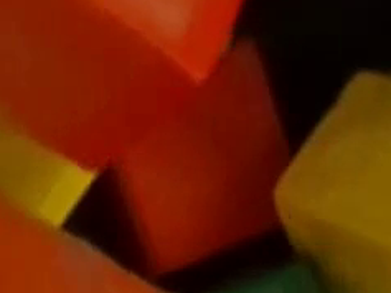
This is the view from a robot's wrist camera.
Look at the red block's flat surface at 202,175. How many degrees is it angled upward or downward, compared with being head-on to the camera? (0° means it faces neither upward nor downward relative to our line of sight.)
Up by 1°.

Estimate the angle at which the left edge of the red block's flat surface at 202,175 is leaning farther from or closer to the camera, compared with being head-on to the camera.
Closer by 15°.

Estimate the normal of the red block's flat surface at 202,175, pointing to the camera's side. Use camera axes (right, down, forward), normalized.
(0.26, -0.03, -0.97)

